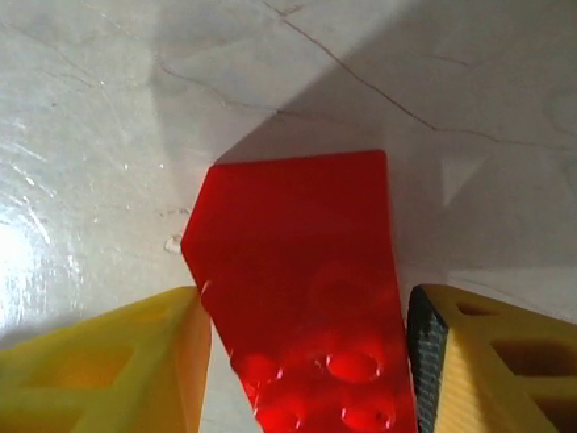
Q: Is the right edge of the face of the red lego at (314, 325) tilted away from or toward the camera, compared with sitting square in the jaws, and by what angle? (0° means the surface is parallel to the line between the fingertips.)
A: Toward the camera by 6°.
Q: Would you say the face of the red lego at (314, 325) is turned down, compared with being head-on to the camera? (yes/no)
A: Yes.
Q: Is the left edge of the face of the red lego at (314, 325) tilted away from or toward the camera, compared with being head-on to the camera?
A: Away from the camera.
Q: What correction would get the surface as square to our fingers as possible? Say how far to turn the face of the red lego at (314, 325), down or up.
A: Turn it up by 3°.
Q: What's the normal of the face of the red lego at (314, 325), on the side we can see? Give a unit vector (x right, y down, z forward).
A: (-0.14, 0.64, -0.76)
